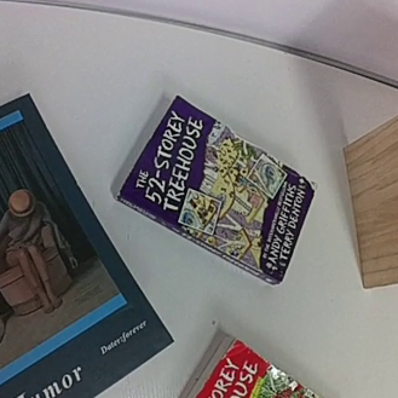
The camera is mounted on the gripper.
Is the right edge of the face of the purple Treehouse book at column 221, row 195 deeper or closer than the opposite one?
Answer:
Deeper
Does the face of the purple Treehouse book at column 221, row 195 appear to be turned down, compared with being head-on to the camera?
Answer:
Nope
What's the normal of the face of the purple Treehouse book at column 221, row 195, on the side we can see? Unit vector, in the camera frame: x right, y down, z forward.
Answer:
[0.34, -0.26, -0.90]
